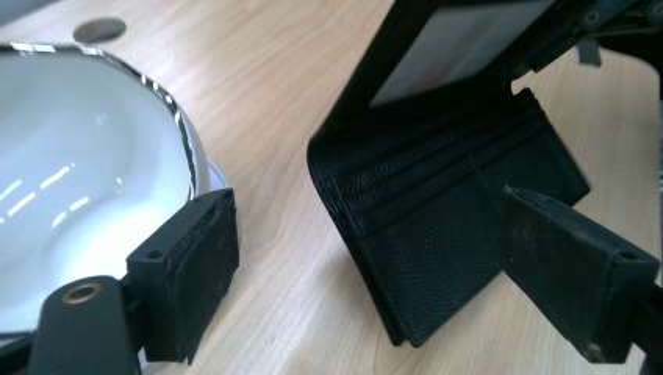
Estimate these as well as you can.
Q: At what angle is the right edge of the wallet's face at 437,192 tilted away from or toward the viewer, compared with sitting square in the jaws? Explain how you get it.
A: Normal (right, down, forward): x=0.34, y=-0.26, z=-0.90
Line between the fingertips: x=1.00, y=0.00, z=0.00
Result: away from the viewer by 20 degrees
